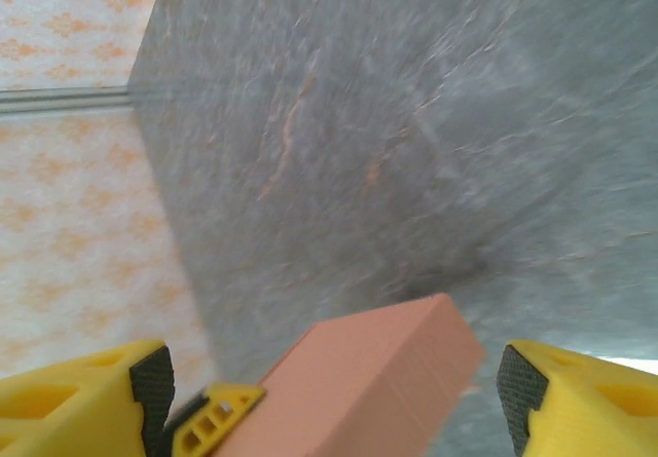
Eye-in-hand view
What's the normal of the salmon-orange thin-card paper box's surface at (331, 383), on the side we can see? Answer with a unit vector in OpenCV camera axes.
(-0.63, -0.78, -0.05)
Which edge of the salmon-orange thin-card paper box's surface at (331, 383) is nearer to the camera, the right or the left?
right
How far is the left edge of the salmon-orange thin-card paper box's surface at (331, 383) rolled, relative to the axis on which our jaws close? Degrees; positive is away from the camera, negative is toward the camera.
39
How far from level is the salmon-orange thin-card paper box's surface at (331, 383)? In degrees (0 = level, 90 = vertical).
72 deg
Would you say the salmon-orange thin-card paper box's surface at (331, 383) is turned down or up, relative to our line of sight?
up
